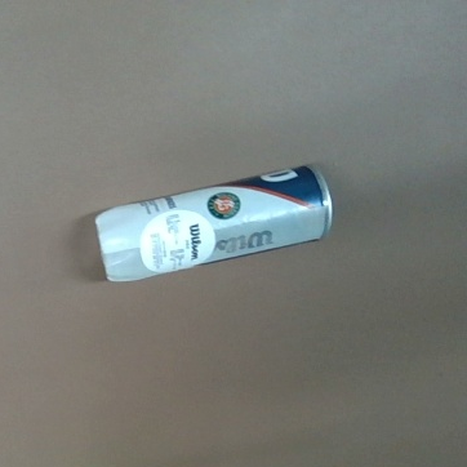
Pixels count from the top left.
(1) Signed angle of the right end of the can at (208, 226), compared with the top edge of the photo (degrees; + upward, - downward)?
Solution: 13
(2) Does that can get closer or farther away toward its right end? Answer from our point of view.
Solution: farther away
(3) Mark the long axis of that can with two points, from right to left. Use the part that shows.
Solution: (330, 199) and (101, 251)
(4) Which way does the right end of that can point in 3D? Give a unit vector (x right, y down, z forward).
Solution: x=0.94, y=-0.20, z=0.26
